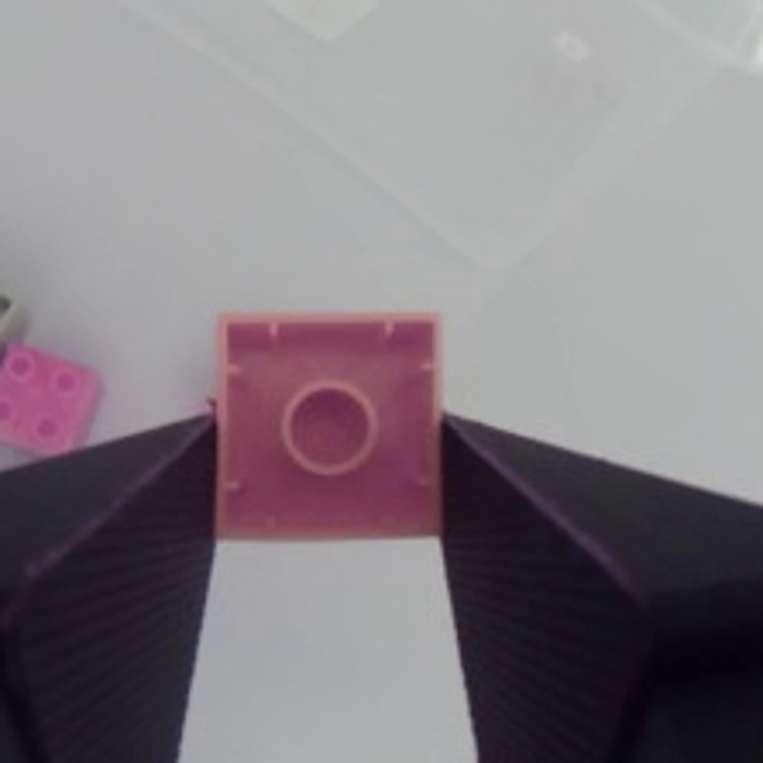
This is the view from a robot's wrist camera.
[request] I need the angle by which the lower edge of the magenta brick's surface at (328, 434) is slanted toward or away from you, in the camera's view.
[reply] Toward me by 4 deg.
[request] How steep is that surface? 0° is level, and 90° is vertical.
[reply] 13 deg.
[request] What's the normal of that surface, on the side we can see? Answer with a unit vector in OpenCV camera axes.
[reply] (0.04, -0.14, -0.99)
